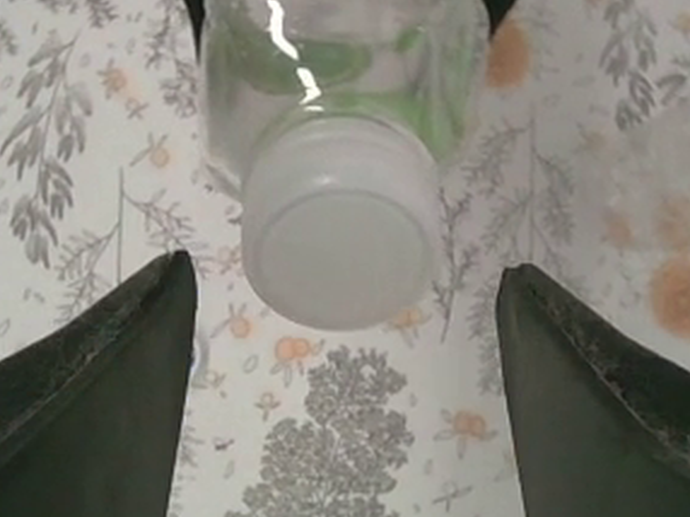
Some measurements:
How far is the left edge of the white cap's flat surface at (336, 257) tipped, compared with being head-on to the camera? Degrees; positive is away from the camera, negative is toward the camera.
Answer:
-4
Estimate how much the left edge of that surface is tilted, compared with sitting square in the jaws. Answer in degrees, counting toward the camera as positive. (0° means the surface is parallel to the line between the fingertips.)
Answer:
4
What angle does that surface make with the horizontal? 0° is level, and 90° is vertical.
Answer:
43°.
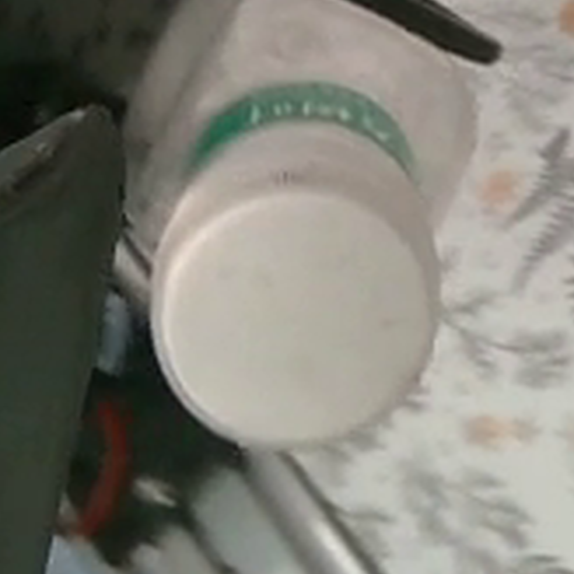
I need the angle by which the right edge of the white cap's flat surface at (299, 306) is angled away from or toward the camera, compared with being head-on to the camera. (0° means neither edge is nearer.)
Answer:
Toward by 2°.
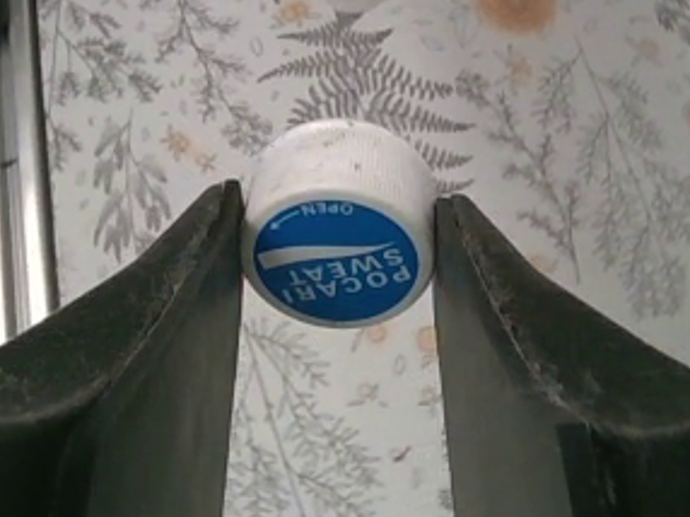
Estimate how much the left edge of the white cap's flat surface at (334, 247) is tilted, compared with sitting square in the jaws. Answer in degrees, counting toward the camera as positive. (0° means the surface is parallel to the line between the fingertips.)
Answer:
-2
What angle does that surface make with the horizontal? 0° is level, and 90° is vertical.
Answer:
55°.
